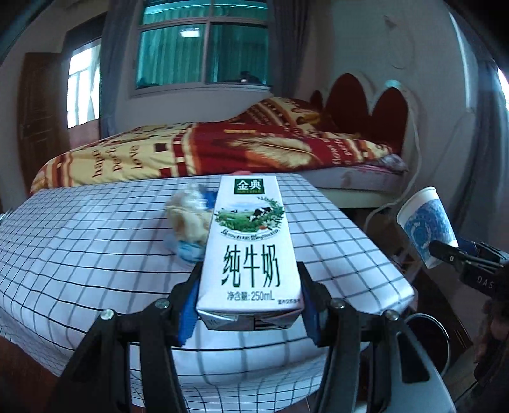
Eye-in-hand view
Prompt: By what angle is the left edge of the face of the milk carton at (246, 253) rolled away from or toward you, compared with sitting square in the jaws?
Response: 0 deg

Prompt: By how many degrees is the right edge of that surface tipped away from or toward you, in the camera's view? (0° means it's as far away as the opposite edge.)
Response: 0 deg

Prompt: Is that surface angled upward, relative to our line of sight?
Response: Yes

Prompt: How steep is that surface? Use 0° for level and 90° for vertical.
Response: 10 deg

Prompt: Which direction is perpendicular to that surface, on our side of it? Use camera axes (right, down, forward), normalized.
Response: (0.03, -0.79, -0.61)

